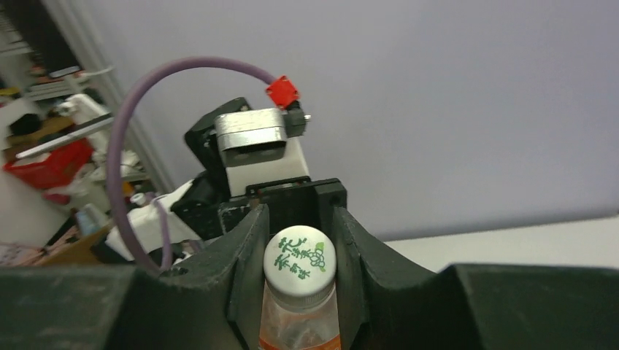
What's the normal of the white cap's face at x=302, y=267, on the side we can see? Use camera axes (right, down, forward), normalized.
(-0.02, -0.56, -0.83)
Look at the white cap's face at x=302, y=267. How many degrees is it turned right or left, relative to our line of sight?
Left by 2 degrees
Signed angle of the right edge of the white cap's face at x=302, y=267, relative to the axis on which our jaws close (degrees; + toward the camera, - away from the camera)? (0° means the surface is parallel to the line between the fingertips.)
1
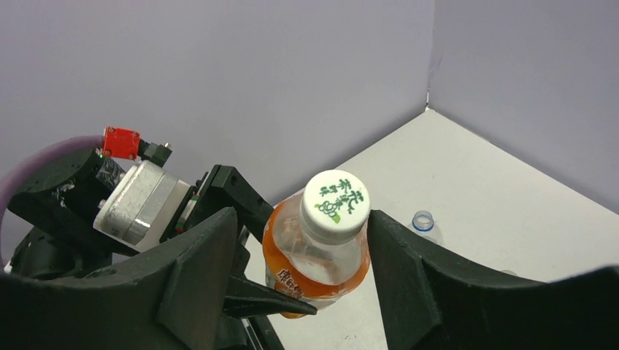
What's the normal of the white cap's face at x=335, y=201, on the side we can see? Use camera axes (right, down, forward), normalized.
(0.06, -0.46, -0.88)
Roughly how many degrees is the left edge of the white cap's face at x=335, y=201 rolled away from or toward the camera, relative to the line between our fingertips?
Toward by 3 degrees
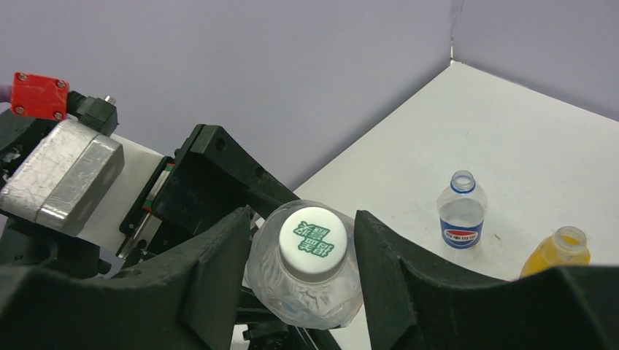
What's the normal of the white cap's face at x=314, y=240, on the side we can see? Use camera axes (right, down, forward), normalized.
(-0.02, -0.38, -0.92)
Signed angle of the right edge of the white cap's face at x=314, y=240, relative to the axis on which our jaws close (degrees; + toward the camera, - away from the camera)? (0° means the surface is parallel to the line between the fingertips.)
2
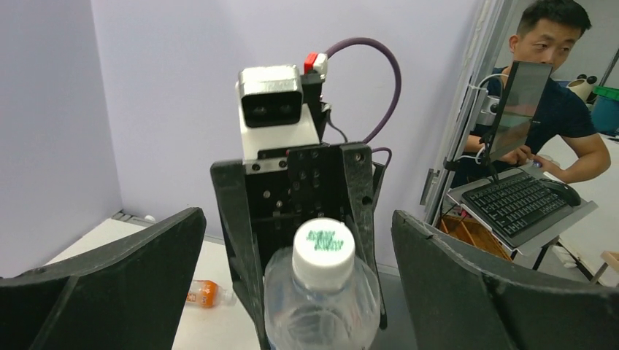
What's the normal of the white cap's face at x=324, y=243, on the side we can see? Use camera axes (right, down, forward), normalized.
(-0.02, -0.81, -0.59)
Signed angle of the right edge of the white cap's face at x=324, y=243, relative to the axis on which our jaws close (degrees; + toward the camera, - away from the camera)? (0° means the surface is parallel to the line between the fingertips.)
1
